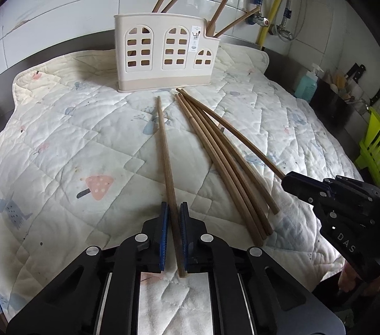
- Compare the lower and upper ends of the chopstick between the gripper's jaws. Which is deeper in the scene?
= Upper
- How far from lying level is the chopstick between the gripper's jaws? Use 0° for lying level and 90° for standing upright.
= 1°
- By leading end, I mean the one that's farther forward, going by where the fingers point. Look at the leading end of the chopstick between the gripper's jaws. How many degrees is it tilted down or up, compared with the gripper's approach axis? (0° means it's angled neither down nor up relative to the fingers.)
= Up by 37°
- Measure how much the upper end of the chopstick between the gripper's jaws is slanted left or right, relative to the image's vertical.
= Left by 8°
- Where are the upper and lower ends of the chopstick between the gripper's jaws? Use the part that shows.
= (158, 96) and (183, 277)
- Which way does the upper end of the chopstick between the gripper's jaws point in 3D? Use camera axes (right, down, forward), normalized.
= [-0.19, -0.79, 0.58]
